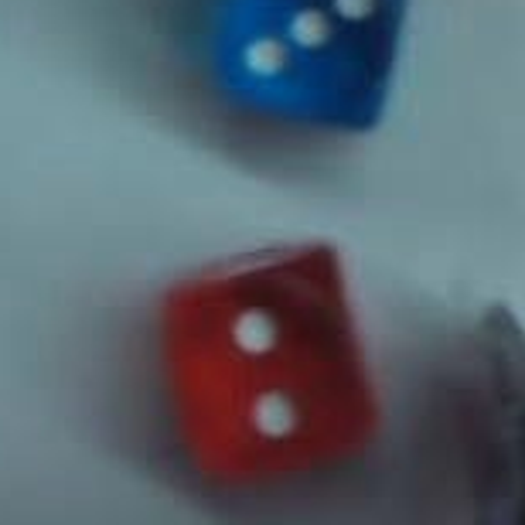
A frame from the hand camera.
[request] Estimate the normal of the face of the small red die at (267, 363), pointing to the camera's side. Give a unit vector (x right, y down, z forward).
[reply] [-0.08, 0.13, -0.99]
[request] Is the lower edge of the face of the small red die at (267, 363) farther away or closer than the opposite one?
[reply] farther away
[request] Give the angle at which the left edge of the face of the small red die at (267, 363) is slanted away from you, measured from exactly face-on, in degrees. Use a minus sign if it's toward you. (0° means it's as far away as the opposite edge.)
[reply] 5
